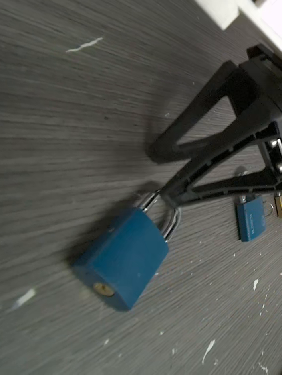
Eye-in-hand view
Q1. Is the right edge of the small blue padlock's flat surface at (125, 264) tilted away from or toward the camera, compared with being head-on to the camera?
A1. Away.

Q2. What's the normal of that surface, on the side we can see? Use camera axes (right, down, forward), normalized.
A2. (0.61, -0.06, -0.79)

